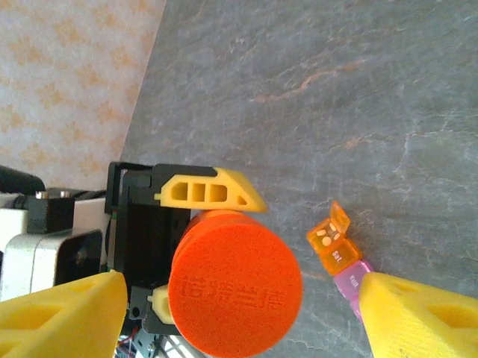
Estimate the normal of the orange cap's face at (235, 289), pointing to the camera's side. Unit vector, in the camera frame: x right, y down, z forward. [0.12, -0.02, -0.99]
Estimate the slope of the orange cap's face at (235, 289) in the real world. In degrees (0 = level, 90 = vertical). 47 degrees
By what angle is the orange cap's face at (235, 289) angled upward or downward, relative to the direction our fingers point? 27 degrees up
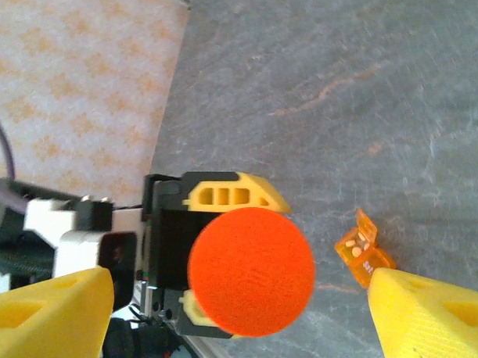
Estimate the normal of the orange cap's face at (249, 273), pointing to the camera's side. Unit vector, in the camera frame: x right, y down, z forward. [-0.01, -0.13, -0.99]
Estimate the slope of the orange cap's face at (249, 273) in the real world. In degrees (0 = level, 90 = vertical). 45 degrees
